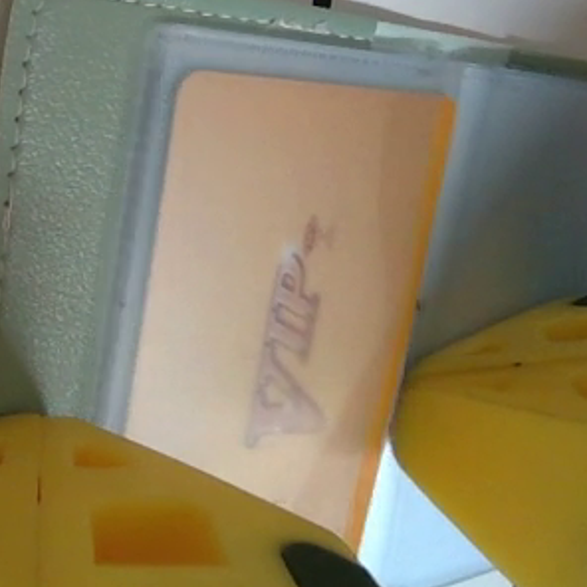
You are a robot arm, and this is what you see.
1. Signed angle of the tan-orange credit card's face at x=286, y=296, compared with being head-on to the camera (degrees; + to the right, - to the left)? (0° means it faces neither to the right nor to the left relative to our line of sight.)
50
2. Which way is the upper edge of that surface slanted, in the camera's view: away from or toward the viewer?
toward the viewer
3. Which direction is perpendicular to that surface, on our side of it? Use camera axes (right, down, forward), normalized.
[0.73, 0.31, -0.61]
